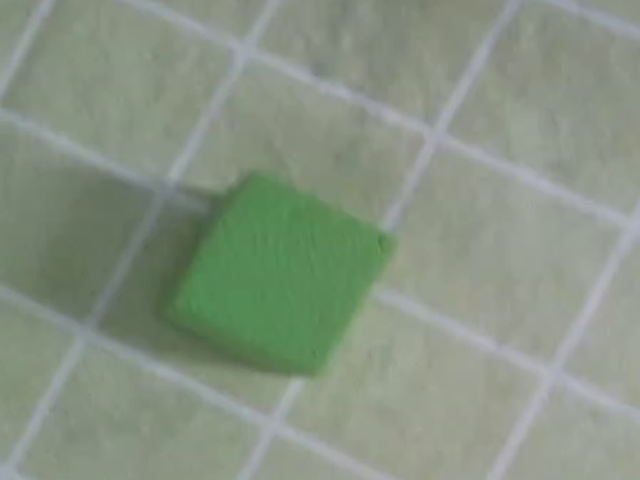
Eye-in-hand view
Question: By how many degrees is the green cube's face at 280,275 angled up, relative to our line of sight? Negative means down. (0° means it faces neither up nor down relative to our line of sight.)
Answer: 7

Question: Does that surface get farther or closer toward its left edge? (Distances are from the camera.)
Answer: closer

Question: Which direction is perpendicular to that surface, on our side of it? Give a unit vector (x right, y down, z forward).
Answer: (0.23, -0.14, -0.96)

